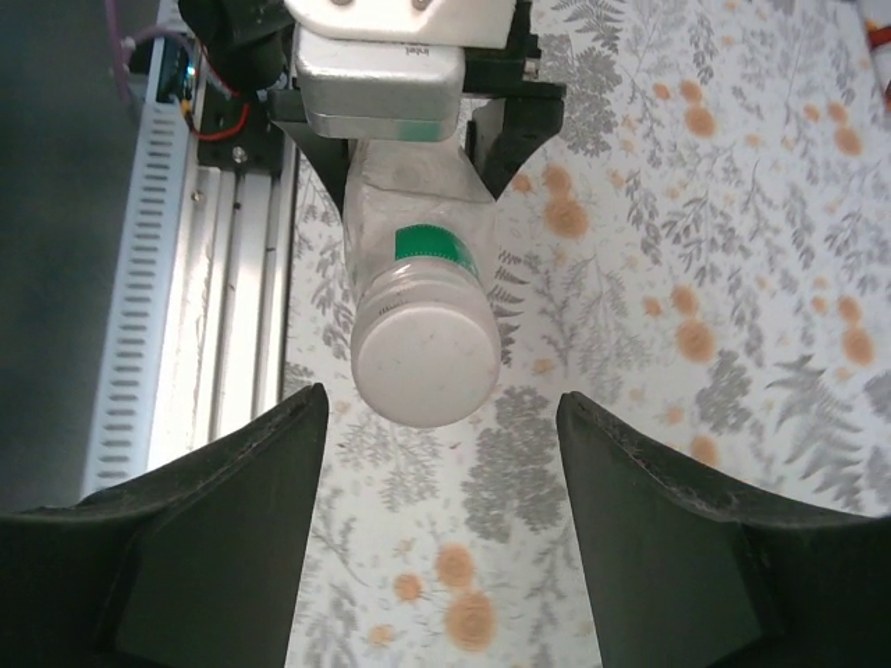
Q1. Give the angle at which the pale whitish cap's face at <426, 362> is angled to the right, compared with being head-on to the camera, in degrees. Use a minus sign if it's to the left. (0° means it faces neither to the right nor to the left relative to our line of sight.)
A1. 5

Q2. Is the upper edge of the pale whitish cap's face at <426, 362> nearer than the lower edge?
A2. Yes

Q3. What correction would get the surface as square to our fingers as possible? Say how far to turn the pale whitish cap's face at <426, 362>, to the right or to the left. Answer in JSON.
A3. {"turn": "left", "degrees": 7}

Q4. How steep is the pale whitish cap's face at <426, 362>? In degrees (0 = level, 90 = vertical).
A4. 43°

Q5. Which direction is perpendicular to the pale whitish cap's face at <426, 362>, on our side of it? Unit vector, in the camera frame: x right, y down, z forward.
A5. x=0.10, y=0.45, z=-0.89

